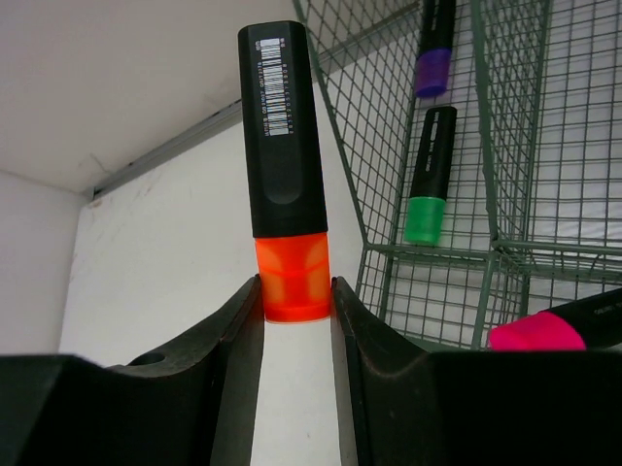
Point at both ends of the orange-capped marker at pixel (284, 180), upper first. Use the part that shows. (268, 22) and (299, 322)
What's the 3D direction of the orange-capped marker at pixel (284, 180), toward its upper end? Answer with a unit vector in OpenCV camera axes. x=-0.10, y=-0.99, z=0.01
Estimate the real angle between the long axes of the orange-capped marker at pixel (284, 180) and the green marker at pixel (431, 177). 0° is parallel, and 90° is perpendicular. 20 deg.
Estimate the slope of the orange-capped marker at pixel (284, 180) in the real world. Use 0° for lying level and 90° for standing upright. 18 deg.
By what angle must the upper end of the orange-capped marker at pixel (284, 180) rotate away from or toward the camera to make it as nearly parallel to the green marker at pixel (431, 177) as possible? Turn it 9 deg away from the camera.
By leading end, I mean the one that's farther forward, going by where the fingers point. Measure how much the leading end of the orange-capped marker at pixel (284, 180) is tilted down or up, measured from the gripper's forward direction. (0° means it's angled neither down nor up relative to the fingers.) 40 deg up.
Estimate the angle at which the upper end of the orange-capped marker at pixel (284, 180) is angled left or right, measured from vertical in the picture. 6 deg left.
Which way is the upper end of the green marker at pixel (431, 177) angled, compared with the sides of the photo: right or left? Right.
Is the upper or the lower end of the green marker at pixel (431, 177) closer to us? Lower.
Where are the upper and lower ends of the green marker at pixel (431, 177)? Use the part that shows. (441, 105) and (421, 245)
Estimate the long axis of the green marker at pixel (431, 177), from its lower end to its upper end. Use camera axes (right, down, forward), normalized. x=0.19, y=-0.96, z=0.18
